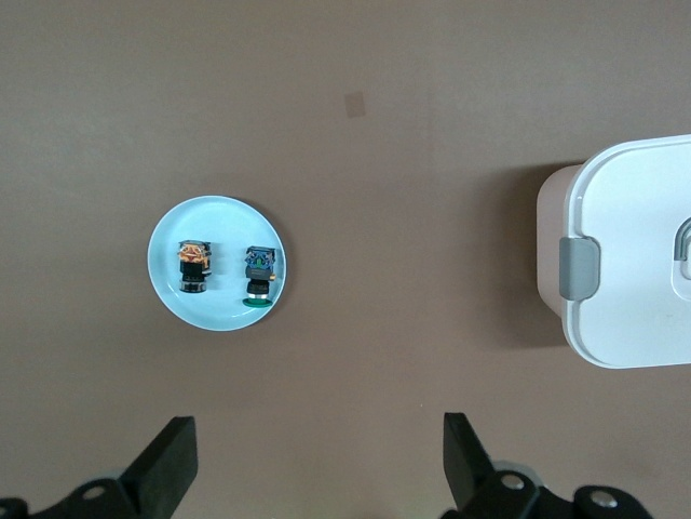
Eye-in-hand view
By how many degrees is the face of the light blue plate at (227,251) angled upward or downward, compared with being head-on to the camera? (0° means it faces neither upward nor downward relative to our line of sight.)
11 degrees downward

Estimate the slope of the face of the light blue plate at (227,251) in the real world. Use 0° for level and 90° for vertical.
1 degree

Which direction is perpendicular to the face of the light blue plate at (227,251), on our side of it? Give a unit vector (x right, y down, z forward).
[-0.01, 0.20, -0.98]

